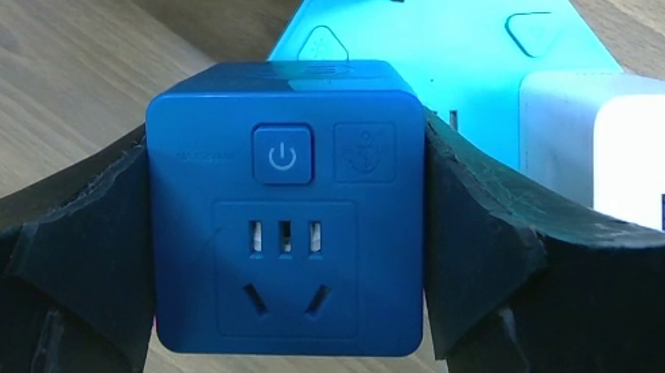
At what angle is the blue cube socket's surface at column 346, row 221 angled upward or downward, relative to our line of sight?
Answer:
16° down
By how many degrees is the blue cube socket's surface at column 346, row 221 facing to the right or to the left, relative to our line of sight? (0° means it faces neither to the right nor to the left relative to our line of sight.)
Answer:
1° right
